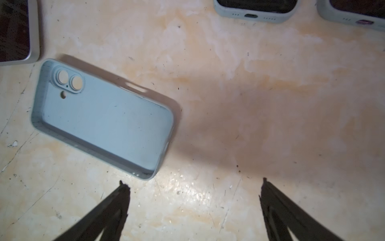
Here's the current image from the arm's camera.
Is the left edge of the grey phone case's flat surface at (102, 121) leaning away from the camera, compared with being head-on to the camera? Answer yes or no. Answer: Yes
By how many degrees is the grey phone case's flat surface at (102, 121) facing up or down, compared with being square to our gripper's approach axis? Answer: Up by 24°
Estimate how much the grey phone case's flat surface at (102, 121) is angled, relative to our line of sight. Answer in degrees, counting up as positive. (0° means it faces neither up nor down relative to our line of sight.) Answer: -5
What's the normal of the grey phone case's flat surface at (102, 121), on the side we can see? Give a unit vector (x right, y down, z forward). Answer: x=-0.12, y=0.06, z=-0.99
